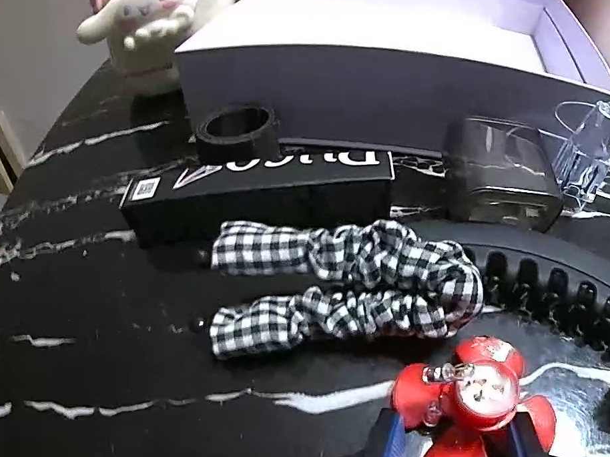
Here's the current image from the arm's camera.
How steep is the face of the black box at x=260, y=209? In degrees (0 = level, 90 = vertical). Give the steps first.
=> Normal (right, down, forward): [-0.04, 0.71, -0.70]
Up: [-0.12, -0.66, -0.74]
Result: 87°.
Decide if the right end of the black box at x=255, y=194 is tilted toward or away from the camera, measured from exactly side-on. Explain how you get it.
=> Ends: right x=393, y=183; left x=121, y=216
Axis, left to right (right, down, forward): [0.99, -0.08, -0.10]
Result: Toward.
